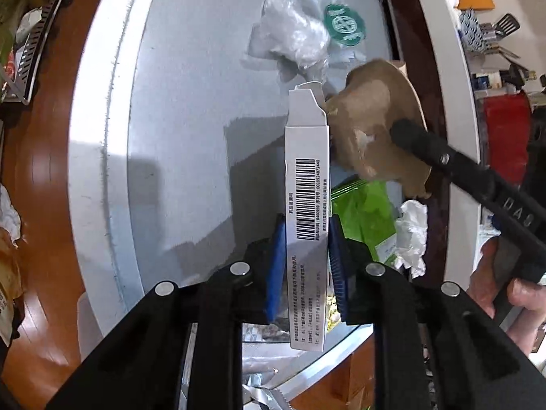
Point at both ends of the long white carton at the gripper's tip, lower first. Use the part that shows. (x=307, y=351) and (x=307, y=82)
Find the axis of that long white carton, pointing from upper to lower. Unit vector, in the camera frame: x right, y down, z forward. x=0.02, y=0.97, z=0.23
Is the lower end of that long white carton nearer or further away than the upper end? further away
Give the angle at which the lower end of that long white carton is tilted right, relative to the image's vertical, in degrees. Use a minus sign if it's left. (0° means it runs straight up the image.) 0
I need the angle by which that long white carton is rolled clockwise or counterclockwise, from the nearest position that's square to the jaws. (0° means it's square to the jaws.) counterclockwise by 1 degree
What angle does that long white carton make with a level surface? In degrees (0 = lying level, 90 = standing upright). 5 degrees
